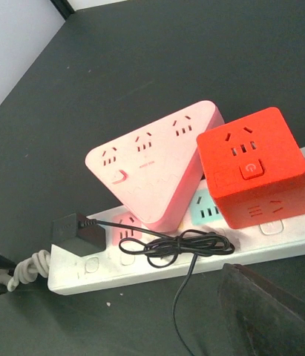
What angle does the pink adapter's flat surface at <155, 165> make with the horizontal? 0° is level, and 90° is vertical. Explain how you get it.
Normal (right, down, forward): [-0.39, -0.49, -0.78]
Up: [-0.43, -0.49, -0.76]
Result: 3 degrees.
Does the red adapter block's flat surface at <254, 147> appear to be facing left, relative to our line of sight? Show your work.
Normal (right, down, forward): [-0.43, -0.42, -0.79]
Result: Yes.
